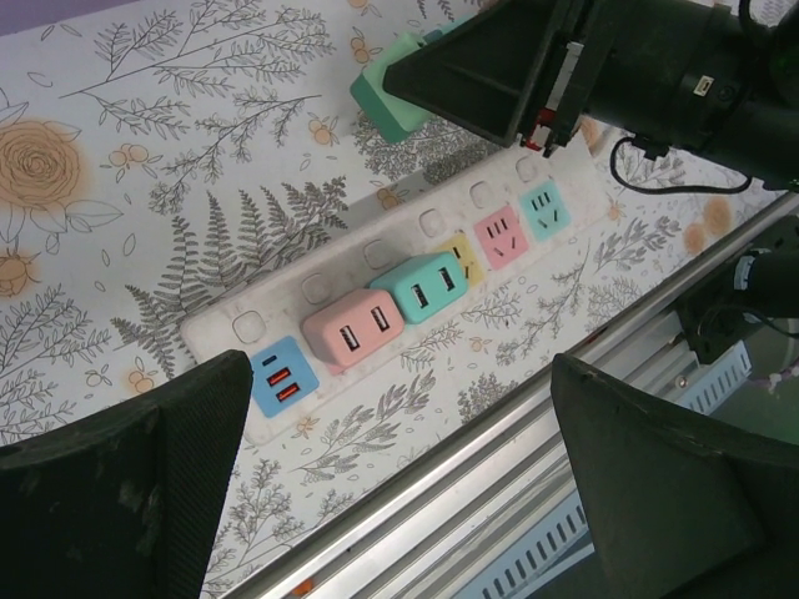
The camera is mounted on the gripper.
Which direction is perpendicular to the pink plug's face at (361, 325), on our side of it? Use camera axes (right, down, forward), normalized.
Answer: [0.39, -0.02, -0.92]
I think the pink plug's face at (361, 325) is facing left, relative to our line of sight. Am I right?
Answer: Nope
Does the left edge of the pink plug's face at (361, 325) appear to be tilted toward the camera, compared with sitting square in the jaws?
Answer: Yep
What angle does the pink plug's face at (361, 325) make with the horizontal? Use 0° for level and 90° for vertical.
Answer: 2 deg
